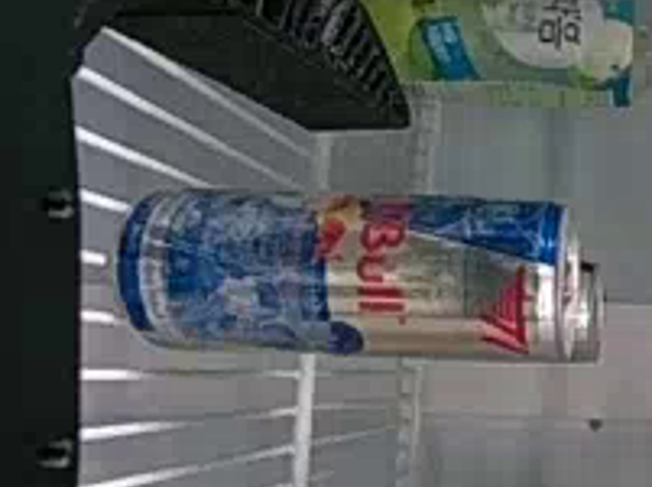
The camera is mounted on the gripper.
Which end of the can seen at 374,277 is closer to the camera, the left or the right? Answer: Right
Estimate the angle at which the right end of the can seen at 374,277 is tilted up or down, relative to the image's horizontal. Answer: Down by 1°
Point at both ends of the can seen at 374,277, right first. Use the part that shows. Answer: 579,280 and 118,272
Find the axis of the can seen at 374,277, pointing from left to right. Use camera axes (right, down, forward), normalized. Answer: x=0.94, y=0.00, z=-0.35
